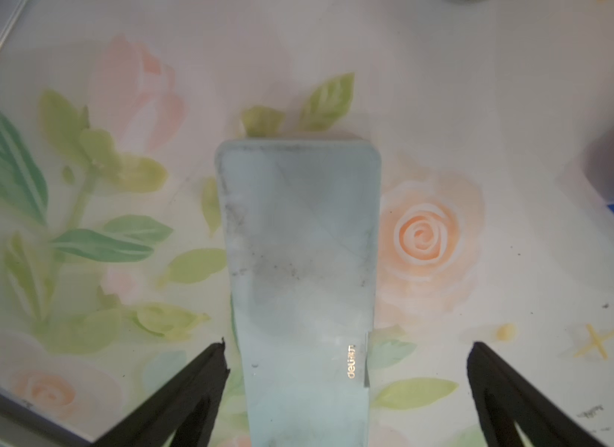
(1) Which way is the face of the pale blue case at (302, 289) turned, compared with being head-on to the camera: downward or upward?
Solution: Downward.
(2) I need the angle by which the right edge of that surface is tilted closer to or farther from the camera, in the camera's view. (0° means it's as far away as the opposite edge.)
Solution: 9 deg closer to the camera.
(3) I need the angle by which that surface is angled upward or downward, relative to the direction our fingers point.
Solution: 10 deg upward.
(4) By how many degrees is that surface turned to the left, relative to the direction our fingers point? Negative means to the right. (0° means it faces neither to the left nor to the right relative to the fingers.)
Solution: -2
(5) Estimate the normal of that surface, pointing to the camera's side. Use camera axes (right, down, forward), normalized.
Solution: x=-0.13, y=0.31, z=-0.94
